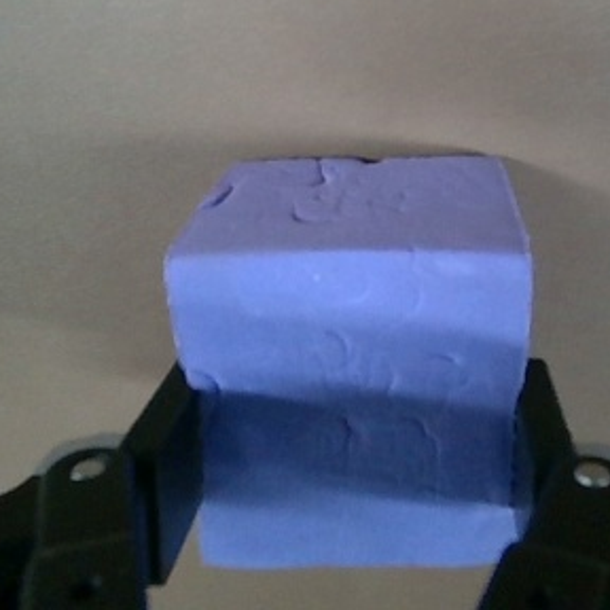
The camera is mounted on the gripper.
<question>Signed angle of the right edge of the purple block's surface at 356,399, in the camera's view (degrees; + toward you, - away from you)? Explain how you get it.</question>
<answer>Normal (right, down, forward): x=-0.13, y=0.41, z=-0.90
Result: 5</answer>
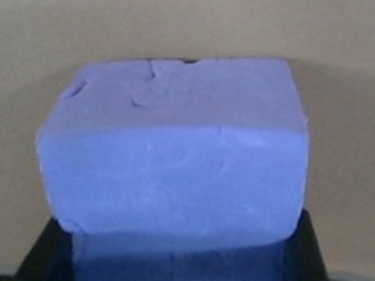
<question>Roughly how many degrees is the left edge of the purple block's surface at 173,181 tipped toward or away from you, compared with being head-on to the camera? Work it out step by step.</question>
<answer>Normal (right, down, forward): x=-0.06, y=0.47, z=-0.88
Result: Away by 5°.</answer>
